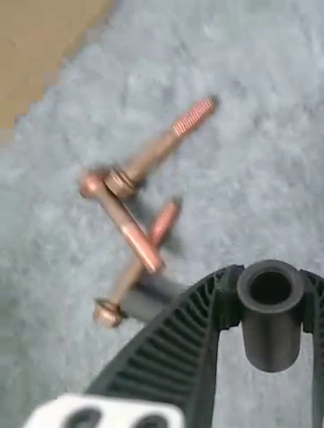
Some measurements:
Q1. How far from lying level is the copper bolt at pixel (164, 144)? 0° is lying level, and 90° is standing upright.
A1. 4 degrees

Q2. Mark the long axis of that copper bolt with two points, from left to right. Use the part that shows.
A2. (113, 192) and (213, 98)

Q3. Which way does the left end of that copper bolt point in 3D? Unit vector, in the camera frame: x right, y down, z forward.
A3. x=-0.69, y=0.69, z=0.21

